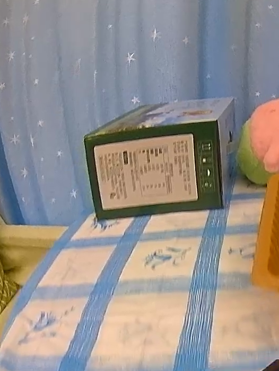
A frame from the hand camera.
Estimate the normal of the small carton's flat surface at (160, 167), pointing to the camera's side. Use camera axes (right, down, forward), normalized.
(-0.28, 0.30, -0.91)
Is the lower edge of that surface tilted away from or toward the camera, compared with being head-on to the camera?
Away from the camera
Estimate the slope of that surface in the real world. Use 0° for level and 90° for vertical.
86°
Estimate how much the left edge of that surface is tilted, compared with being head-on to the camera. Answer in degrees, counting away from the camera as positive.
14
